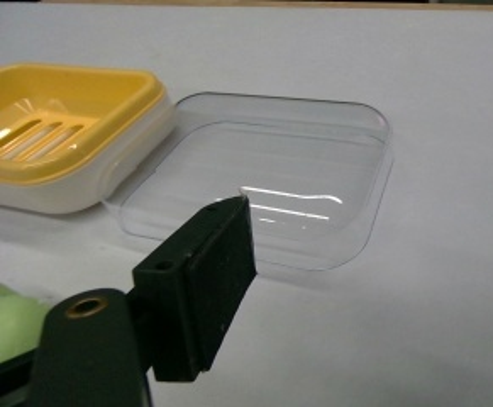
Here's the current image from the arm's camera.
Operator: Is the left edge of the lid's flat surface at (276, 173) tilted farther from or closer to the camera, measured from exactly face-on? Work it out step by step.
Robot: Normal (right, down, forward): (-0.28, -0.68, -0.68)
Result: Farther from the camera.
